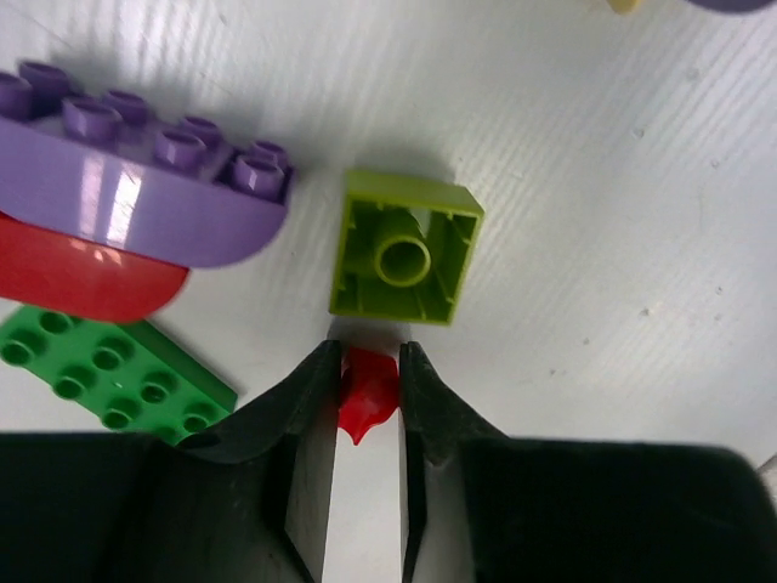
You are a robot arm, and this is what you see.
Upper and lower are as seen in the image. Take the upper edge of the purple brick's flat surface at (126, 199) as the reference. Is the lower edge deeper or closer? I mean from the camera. deeper
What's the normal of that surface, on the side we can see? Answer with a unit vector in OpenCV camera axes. (0.11, 0.47, -0.88)
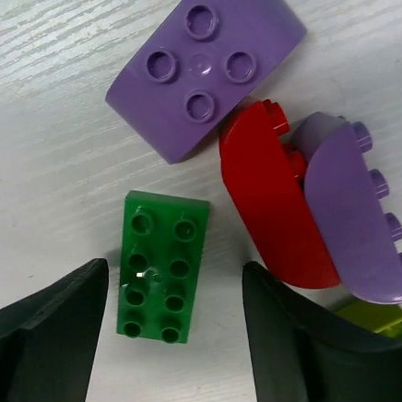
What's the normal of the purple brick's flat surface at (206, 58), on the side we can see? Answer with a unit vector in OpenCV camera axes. (-0.02, 0.29, -0.96)
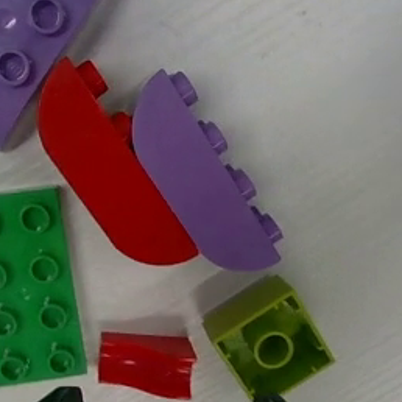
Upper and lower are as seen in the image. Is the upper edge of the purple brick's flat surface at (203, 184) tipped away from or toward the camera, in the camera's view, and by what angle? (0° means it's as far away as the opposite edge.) toward by 6 degrees
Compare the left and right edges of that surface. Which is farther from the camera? right
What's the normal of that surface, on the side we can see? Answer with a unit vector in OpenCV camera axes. (0.20, 0.13, -0.97)
